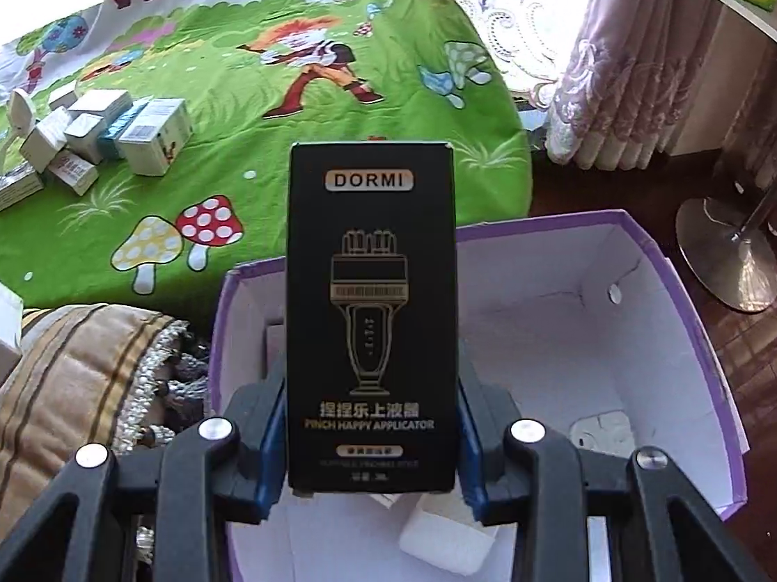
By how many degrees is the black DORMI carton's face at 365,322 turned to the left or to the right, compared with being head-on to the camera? 3° left
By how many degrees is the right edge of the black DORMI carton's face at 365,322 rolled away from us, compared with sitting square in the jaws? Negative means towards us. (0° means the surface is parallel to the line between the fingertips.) -2
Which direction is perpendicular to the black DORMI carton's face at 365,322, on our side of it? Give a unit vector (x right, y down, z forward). (0.01, -0.01, -1.00)
